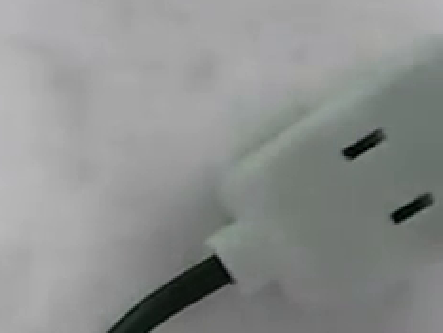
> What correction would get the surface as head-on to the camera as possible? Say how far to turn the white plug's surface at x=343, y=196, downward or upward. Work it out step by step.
Normal (right, down, forward): x=0.30, y=0.00, z=-0.95
Result: Turn it up by 2 degrees.
